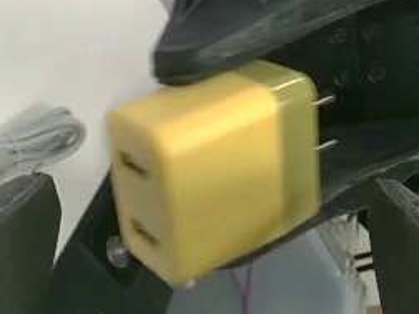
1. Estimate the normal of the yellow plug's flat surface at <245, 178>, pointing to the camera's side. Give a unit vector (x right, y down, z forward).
x=0.58, y=0.30, z=-0.75
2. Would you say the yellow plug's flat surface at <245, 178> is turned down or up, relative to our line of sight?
down
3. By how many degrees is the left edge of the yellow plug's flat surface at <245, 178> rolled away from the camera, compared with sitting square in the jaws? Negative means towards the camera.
-39
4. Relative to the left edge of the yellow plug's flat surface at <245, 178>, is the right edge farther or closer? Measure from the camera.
farther
